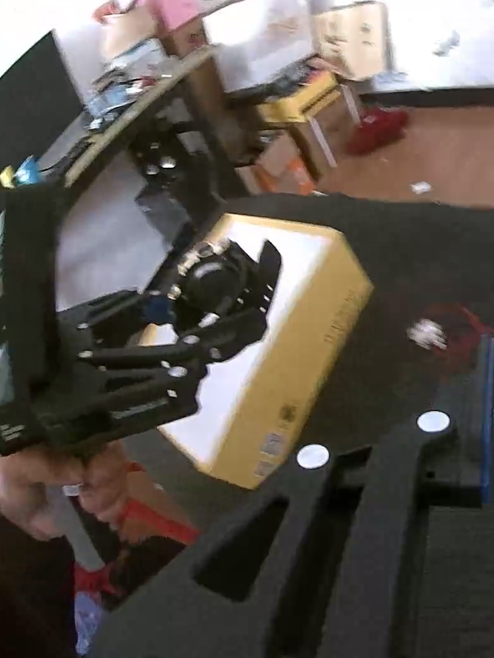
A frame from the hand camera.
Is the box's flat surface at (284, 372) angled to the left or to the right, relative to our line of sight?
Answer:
To the right.
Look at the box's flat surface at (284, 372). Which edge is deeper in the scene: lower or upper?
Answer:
The lower edge.
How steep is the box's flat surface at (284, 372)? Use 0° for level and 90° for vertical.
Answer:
90°.
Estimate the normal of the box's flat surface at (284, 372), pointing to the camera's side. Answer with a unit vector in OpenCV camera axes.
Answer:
[0.59, 0.25, -0.77]
